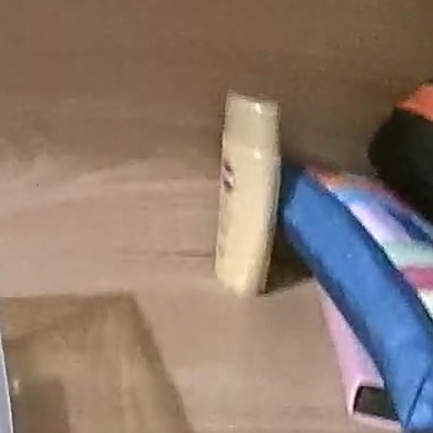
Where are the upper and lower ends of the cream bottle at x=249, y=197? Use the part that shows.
x=254, y=97 and x=238, y=297
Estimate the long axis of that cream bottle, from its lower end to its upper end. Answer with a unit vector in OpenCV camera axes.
x=0.12, y=-0.92, z=-0.37
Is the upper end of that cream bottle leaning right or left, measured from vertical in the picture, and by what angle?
5 degrees right
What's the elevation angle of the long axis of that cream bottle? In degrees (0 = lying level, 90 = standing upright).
88 degrees
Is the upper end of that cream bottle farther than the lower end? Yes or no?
No
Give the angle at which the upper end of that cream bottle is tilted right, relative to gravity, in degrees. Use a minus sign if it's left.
0
